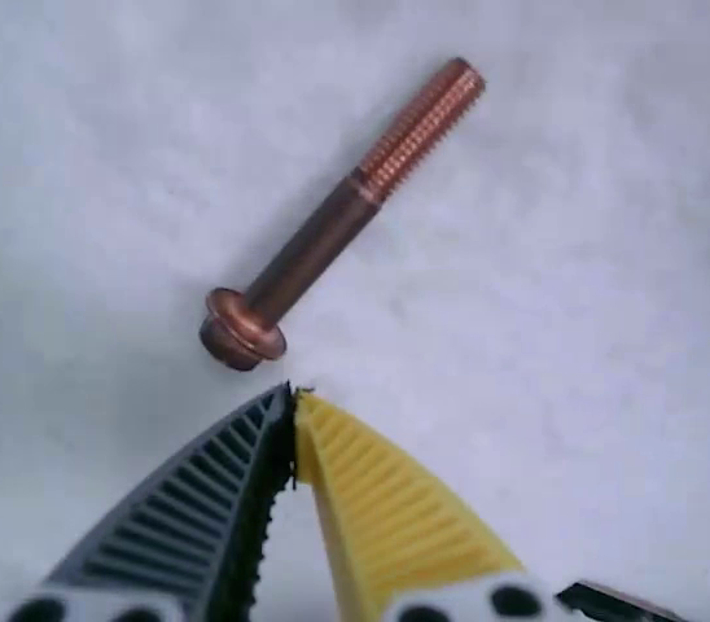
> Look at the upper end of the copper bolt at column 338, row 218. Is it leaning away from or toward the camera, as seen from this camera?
Toward the camera
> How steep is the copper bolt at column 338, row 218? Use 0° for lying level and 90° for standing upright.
2°
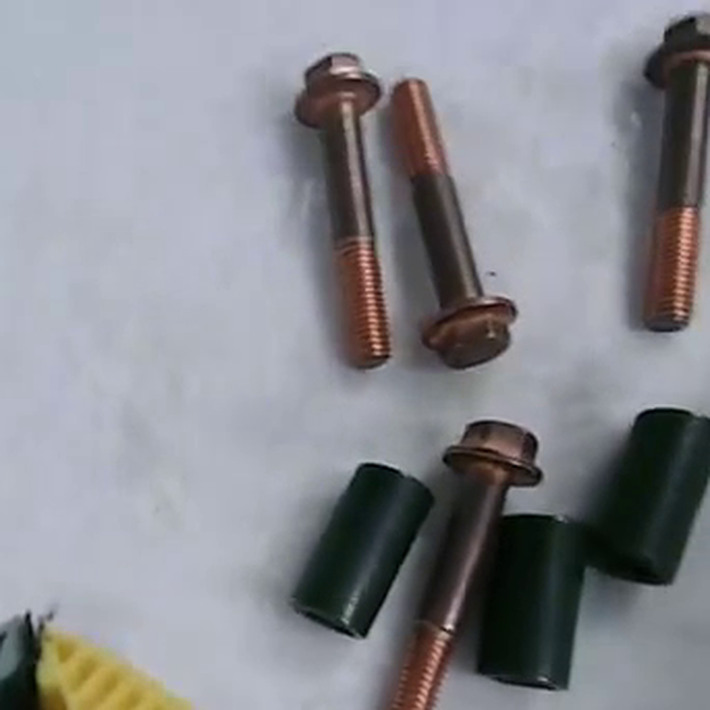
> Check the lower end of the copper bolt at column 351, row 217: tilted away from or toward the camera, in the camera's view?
Toward the camera
